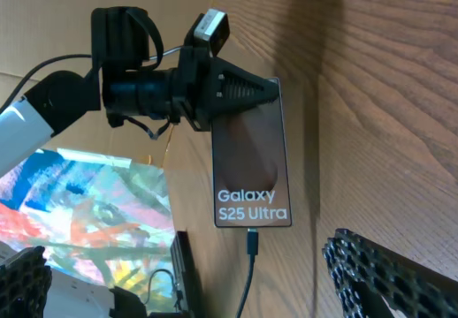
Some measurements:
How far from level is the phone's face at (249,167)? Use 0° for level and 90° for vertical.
61°
